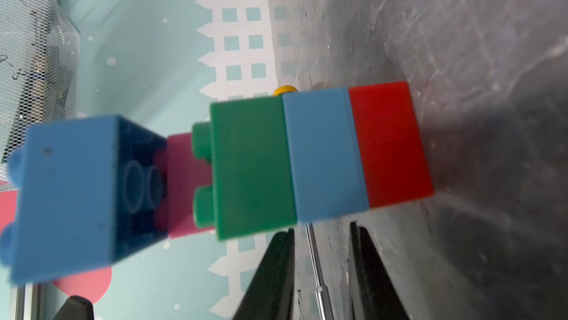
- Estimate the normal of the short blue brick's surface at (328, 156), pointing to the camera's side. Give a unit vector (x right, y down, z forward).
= x=0.09, y=-0.10, z=-0.99
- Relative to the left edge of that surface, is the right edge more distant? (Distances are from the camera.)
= Yes
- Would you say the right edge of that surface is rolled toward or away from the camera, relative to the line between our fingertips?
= Away
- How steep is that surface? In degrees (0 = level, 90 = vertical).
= 89°
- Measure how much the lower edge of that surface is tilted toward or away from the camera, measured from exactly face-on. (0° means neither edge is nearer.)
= 7° toward
